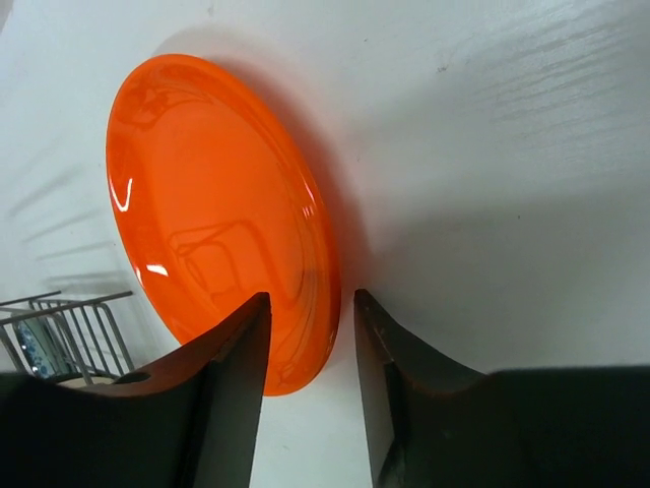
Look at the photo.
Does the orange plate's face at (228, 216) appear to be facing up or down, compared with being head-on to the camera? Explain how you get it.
Normal (right, down, forward): x=-0.59, y=0.32, z=-0.74
Result: Down.
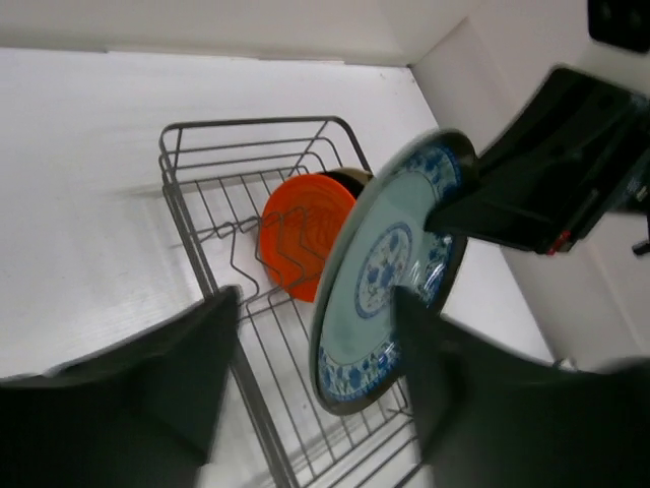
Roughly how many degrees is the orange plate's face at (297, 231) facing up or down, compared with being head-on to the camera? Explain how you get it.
Normal (right, down, forward): x=-0.48, y=0.16, z=-0.86
Result: 9° down.
